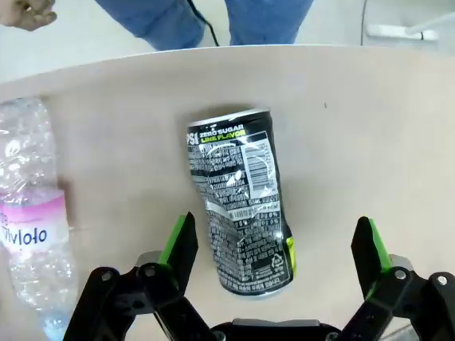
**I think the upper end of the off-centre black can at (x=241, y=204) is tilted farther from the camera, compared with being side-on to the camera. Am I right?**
No.

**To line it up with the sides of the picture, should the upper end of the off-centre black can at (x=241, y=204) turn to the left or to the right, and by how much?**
Turn it 11° right.

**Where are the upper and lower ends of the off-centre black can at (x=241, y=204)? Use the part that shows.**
(x=225, y=113) and (x=259, y=295)

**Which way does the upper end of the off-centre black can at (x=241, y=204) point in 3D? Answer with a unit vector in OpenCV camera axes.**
(-0.18, -0.97, -0.15)

